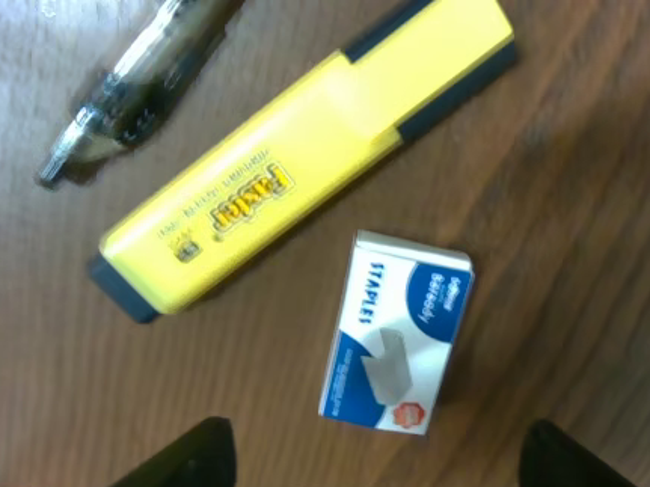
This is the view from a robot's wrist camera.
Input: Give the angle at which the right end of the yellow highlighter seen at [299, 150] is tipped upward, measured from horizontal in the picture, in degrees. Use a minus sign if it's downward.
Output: 37
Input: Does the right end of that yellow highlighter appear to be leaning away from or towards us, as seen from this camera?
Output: Towards.
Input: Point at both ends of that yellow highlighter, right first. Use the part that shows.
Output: [497, 3] and [107, 294]
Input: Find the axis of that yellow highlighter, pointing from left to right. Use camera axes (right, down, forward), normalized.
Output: x=0.80, y=-0.56, z=-0.22
